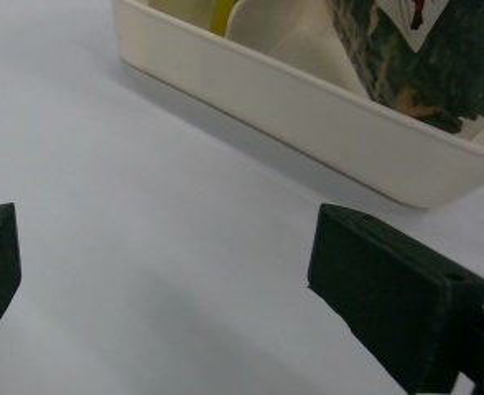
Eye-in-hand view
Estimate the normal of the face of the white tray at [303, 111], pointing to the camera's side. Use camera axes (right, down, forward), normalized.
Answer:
x=-0.50, y=0.71, z=-0.50
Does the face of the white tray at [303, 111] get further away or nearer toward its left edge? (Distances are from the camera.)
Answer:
further away
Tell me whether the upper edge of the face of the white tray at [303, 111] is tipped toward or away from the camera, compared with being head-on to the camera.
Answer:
toward
